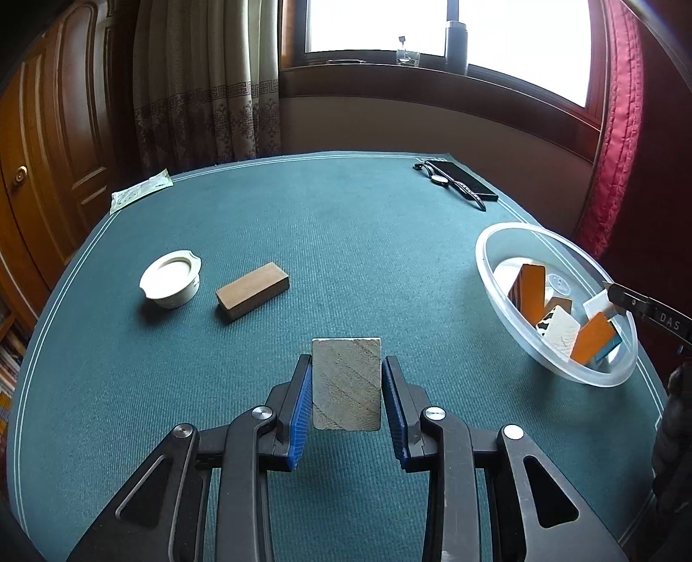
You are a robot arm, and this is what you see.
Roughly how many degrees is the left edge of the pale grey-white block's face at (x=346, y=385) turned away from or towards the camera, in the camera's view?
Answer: Away from the camera by 4°.
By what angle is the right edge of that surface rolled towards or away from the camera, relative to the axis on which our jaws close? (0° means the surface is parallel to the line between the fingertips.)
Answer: Towards the camera by 5°.
